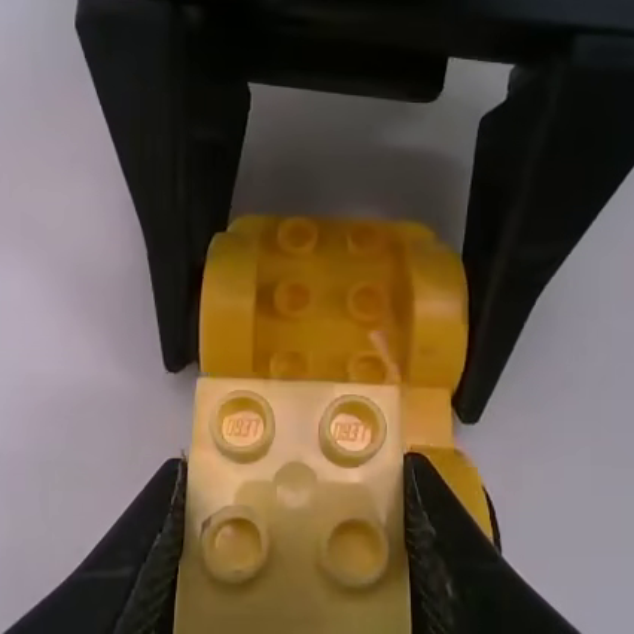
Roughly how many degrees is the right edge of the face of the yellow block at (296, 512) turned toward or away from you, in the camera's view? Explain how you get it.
Normal (right, down, forward): [0.05, -0.31, -0.95]
Result: 1° away from me
